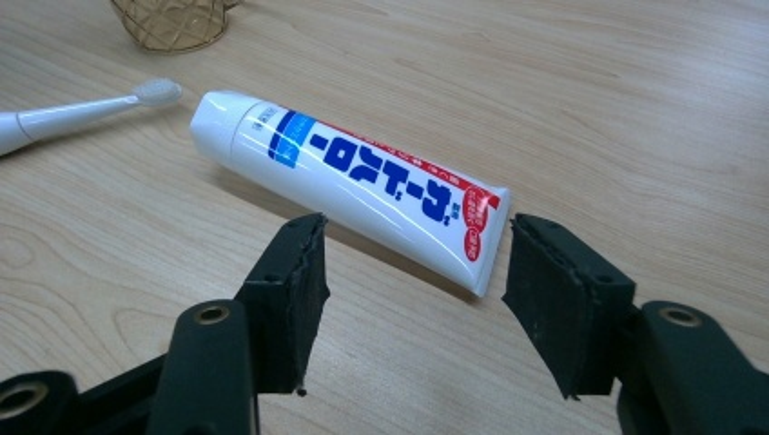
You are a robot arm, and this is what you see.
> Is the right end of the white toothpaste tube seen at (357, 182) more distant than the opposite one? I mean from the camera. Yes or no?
no
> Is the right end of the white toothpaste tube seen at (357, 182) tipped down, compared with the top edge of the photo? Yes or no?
yes
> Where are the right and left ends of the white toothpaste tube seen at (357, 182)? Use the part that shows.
(505, 251) and (197, 107)
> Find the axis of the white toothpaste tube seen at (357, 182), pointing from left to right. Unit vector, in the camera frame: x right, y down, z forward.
(0.90, 0.43, -0.08)
